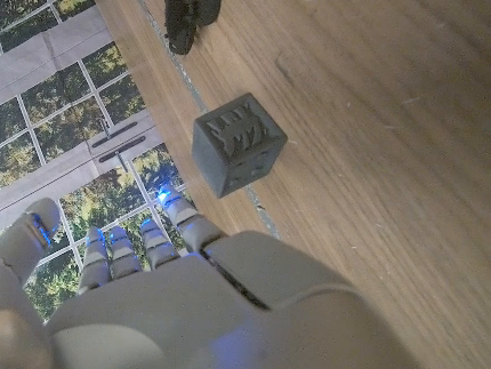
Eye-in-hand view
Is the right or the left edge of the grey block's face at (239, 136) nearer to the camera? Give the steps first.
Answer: Normal (right, down, forward): [0.20, -0.46, -0.86]
Result: the left edge
